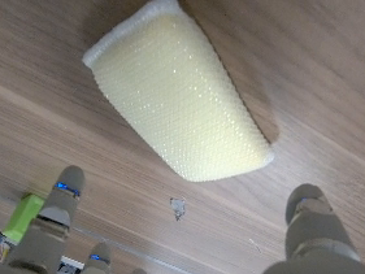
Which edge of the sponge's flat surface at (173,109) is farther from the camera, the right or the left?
left

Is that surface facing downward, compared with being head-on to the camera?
yes

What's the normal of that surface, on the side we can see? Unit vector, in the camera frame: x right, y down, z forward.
[-0.27, 0.68, -0.68]

